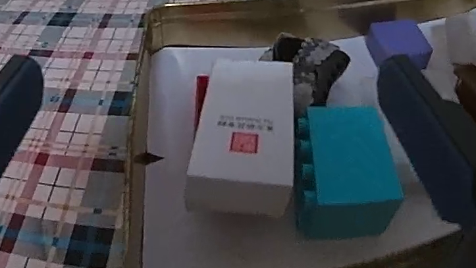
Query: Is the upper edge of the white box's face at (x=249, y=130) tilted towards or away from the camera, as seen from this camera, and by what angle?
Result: away by 42°
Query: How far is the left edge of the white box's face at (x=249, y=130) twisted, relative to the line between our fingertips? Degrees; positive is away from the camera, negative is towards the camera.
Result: -1
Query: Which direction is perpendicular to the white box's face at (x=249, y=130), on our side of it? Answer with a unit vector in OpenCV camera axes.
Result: x=0.08, y=-0.66, z=-0.74
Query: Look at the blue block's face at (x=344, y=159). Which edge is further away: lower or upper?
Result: upper
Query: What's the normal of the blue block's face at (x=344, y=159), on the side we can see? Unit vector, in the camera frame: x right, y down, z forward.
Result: x=0.02, y=-0.68, z=-0.73
